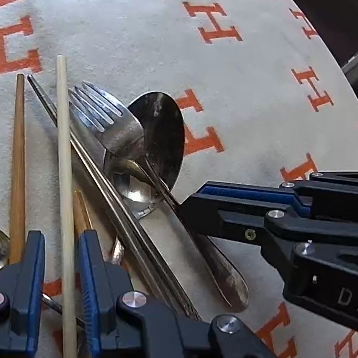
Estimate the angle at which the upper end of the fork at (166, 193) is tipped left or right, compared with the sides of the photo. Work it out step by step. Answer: Ends: upper (77, 84); lower (246, 307)
Result: 37 deg left
